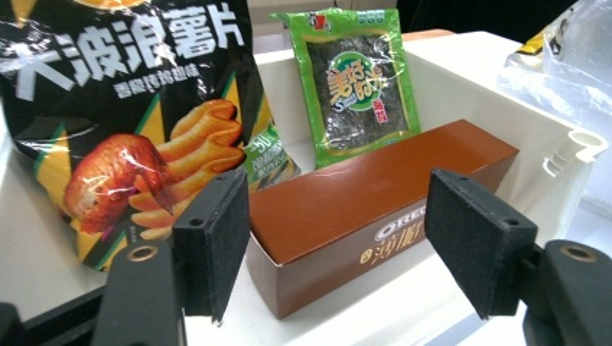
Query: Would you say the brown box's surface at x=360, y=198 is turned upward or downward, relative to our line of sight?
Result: Up.
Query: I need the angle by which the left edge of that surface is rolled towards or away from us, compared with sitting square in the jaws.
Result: 3° towards.
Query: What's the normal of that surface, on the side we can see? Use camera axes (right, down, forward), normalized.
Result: (0.05, -0.74, -0.67)
